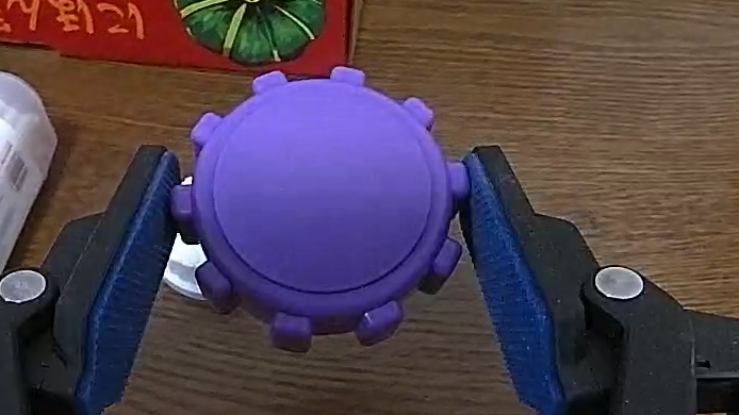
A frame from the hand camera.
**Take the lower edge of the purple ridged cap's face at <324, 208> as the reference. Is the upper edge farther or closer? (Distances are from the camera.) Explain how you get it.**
Normal (right, down, forward): (0.10, -0.26, -0.96)
Result: farther

